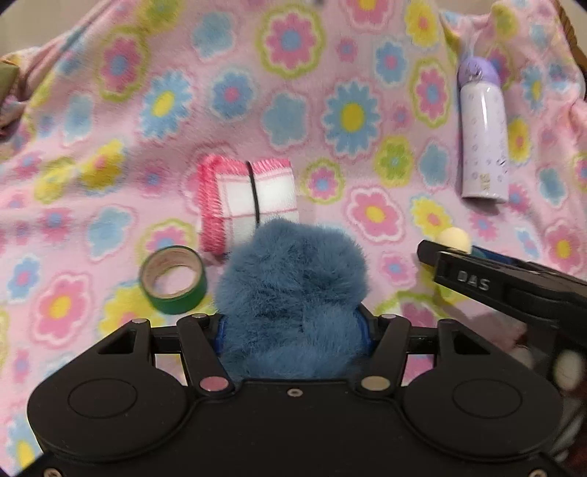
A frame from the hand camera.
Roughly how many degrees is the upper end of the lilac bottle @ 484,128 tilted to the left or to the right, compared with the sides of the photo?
To the left by 4°
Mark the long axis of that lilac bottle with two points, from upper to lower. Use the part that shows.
475,56 and 485,200
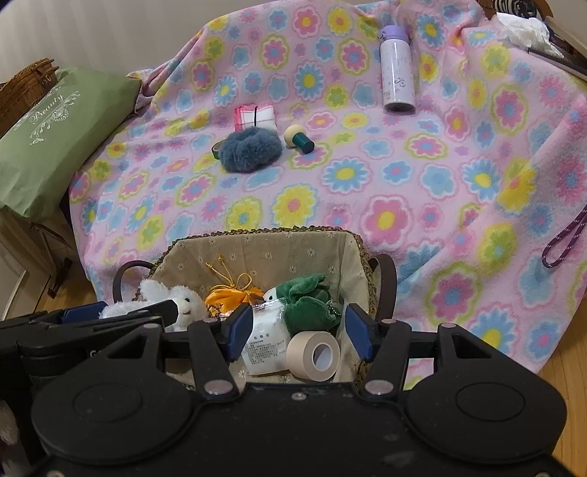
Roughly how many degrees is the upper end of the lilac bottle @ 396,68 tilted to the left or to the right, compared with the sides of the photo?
To the left by 4°
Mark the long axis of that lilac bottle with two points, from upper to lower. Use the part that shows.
392,25 and 399,112
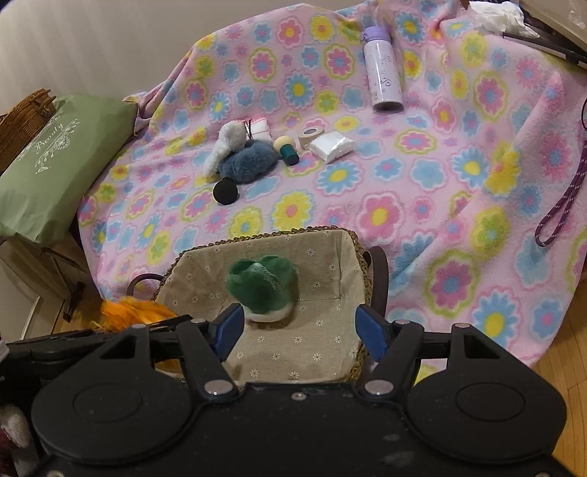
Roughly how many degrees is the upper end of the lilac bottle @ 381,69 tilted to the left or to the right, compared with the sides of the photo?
To the left by 12°
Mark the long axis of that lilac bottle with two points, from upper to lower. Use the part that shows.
372,26 and 389,112
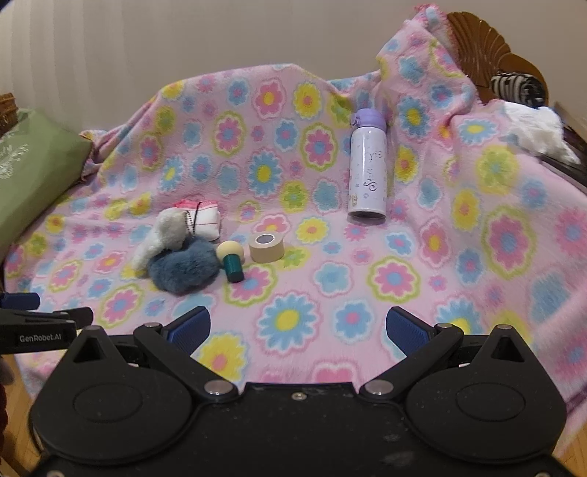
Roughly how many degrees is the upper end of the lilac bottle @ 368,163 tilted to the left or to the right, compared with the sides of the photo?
To the right by 3°
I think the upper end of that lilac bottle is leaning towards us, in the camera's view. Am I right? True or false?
False
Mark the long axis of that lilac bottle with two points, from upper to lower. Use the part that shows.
370,108 and 364,219
